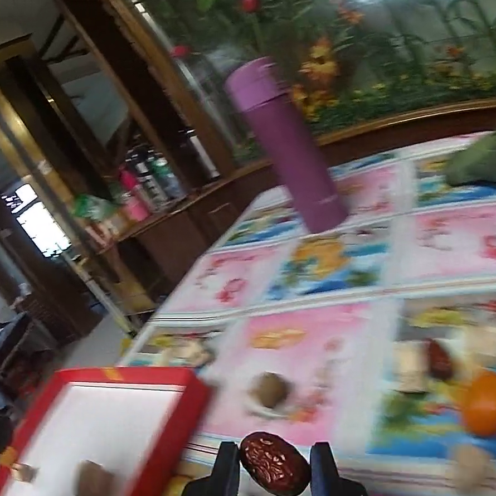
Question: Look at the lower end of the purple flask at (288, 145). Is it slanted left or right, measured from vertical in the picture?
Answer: right

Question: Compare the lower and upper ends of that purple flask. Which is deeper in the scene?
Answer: lower

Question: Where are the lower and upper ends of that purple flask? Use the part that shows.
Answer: (329, 230) and (242, 64)

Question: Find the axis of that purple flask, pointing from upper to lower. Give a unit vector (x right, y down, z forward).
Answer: x=0.48, y=0.80, z=0.36

